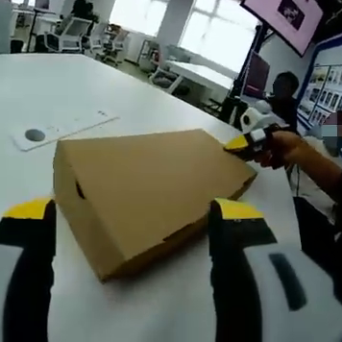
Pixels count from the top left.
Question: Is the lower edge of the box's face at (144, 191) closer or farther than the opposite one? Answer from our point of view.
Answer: closer

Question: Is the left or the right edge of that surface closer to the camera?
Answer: the left edge

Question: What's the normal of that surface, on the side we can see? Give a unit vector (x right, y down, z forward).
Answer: [0.40, -0.73, -0.56]

